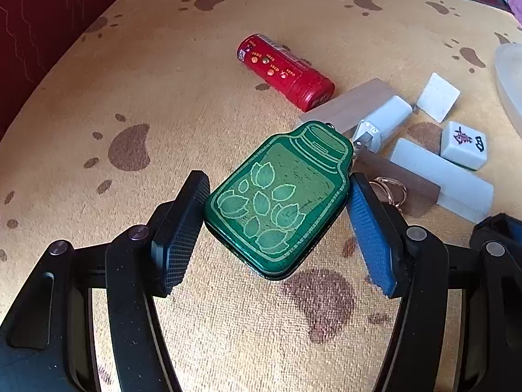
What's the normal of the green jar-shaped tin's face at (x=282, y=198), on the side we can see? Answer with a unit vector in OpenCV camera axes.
[-0.04, -0.34, -0.94]
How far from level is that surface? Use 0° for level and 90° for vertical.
6°.
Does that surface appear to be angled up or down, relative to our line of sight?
Up.
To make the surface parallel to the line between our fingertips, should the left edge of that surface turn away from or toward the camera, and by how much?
0°.
